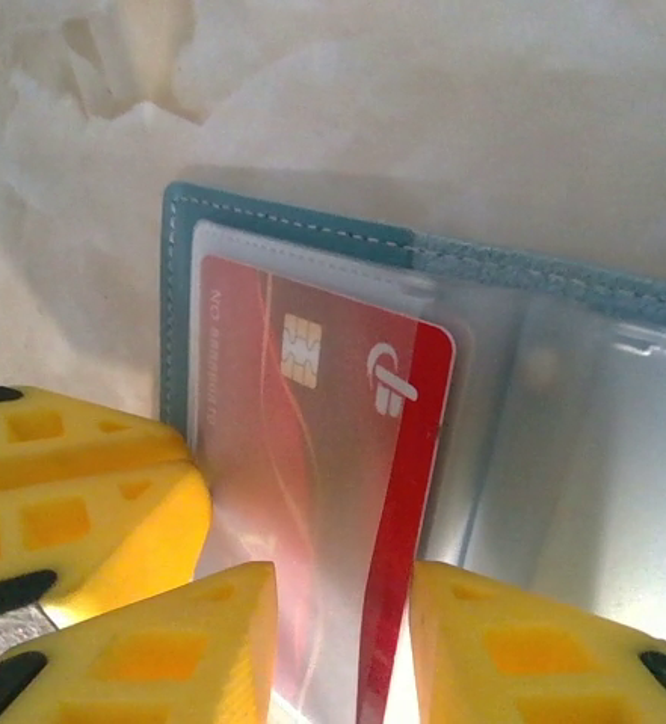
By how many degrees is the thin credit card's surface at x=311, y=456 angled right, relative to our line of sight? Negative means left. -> -39
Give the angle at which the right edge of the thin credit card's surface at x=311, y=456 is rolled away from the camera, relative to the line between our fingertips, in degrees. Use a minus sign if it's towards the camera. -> -35
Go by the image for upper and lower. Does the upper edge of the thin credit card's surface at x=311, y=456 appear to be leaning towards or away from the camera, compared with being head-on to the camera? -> Towards
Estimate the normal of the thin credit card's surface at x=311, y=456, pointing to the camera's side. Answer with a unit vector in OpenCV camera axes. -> [-0.59, 0.13, -0.80]
